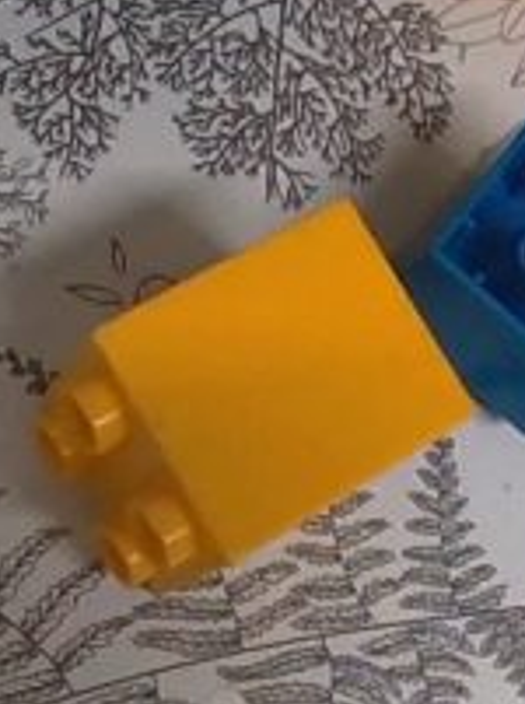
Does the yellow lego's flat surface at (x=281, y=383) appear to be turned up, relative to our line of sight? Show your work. Normal (right, down, forward): [0.34, -0.29, -0.89]
Result: Yes
